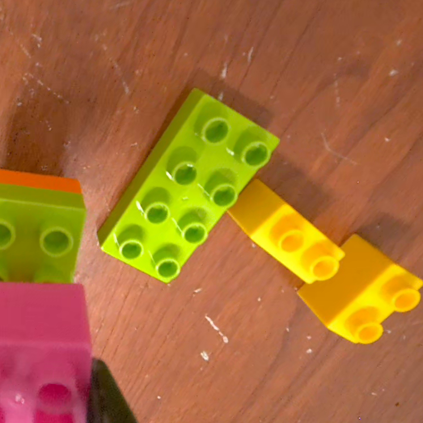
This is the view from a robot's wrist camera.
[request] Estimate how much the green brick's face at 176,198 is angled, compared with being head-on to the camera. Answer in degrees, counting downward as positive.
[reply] 27
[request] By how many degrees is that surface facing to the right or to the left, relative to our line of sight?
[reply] Right by 20 deg.
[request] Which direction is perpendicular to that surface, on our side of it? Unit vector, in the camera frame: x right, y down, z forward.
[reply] (0.37, 0.46, -0.81)
